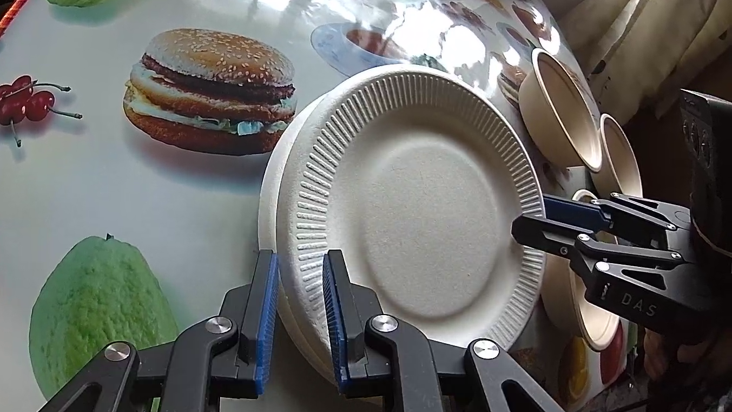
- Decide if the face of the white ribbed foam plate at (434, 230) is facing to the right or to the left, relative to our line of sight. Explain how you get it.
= Normal (right, down, forward): [0.47, -0.18, -0.86]
Result: right
